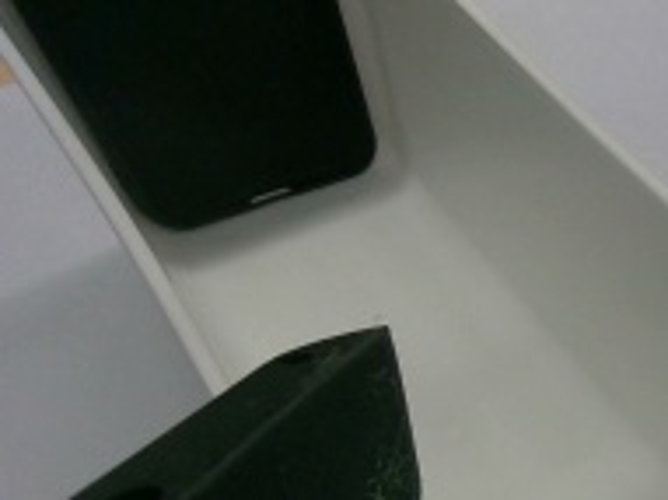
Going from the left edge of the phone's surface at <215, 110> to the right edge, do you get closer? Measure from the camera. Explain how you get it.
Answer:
Normal (right, down, forward): (0.37, 0.51, -0.78)
Result: no
